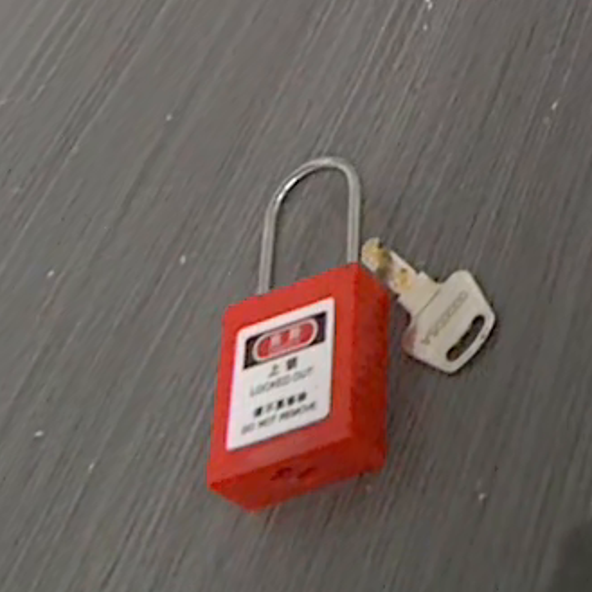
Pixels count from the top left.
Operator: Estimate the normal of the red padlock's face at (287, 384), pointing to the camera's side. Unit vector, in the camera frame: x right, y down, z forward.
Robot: [-0.52, -0.44, -0.74]
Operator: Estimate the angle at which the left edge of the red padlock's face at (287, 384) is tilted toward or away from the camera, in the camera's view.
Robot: 35° away
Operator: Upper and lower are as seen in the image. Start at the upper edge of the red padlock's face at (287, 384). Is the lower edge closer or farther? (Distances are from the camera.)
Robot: closer
